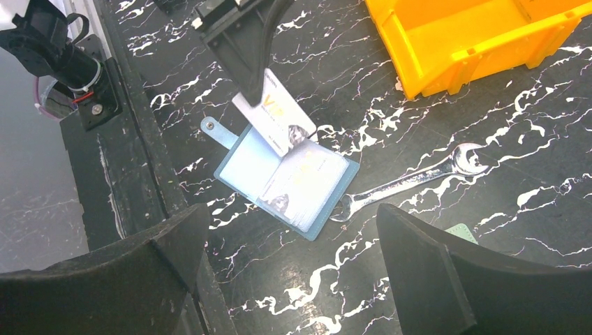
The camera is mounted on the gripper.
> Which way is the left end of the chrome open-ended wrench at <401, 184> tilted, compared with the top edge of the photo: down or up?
down
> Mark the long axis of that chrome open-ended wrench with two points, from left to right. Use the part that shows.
<328, 213> and <485, 152>
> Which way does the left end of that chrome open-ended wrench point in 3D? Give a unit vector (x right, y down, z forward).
x=-0.92, y=0.38, z=0.11
